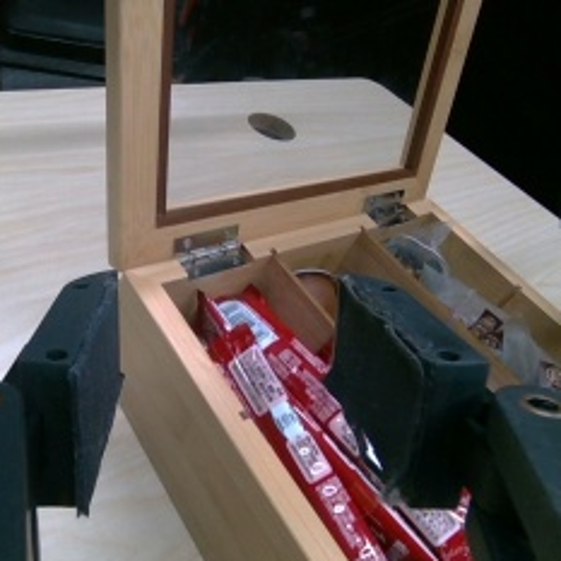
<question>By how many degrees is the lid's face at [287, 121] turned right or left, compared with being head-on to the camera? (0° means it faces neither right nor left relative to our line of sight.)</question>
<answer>46° right.</answer>
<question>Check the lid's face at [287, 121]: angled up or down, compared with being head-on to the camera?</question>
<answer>Down.</answer>
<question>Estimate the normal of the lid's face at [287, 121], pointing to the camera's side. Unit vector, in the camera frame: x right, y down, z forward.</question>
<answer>[0.70, 0.35, -0.62]</answer>
